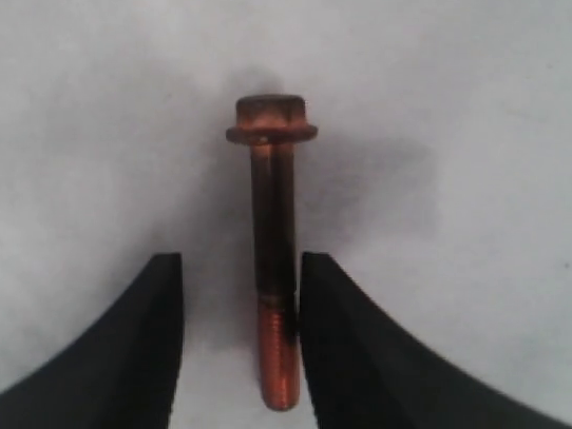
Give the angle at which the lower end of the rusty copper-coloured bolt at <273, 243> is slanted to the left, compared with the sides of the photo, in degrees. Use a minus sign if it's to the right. -2
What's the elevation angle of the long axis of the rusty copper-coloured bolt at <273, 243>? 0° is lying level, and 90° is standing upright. 6°
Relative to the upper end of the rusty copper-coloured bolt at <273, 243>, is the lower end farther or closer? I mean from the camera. farther
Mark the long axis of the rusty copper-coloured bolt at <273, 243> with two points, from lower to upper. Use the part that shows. <280, 410> and <267, 94>
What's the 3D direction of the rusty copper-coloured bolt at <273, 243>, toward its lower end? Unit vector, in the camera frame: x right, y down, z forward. x=0.03, y=0.93, z=0.37
